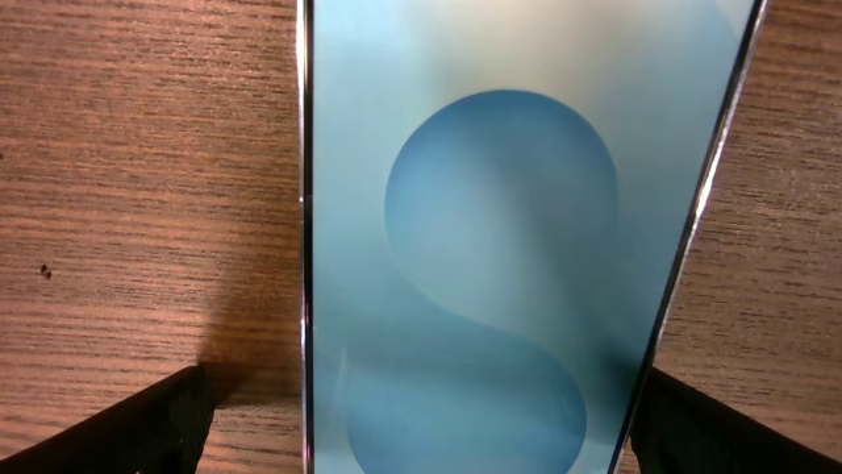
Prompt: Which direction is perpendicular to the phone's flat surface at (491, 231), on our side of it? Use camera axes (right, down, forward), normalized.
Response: [0.01, 0.30, -0.95]

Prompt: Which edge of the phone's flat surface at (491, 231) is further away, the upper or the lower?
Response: lower

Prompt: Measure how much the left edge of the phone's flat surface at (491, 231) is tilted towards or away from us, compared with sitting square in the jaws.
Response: towards by 1°

